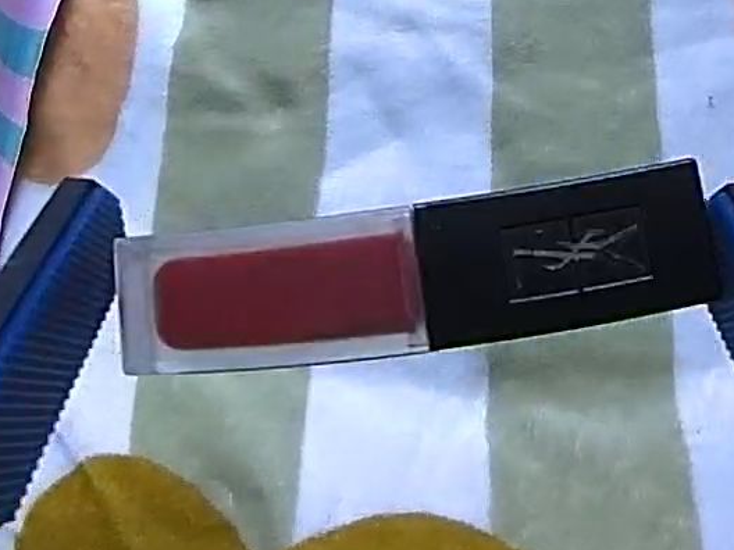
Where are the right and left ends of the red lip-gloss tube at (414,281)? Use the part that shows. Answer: (709,224) and (116,311)
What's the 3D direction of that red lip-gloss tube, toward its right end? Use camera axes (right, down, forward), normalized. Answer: x=0.97, y=-0.14, z=-0.18
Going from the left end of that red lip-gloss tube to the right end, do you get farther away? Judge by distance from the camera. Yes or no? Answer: No.
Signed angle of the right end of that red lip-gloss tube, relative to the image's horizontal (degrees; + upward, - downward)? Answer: 8
